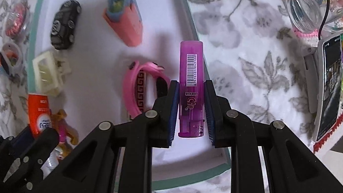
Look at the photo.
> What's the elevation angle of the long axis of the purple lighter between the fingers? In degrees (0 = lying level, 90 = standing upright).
2 degrees
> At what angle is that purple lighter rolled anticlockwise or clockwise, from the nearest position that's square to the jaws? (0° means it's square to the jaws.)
1 degree clockwise
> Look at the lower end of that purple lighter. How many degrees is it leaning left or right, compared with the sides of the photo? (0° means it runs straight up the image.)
1 degree left
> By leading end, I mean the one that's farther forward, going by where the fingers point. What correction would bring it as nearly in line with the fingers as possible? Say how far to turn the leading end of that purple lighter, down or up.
Turn it 58 degrees down
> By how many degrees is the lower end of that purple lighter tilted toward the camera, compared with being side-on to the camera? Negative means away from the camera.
0
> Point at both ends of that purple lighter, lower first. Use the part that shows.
(x=190, y=137) and (x=191, y=40)
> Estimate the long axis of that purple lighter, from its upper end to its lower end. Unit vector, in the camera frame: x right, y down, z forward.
x=-0.02, y=1.00, z=0.05
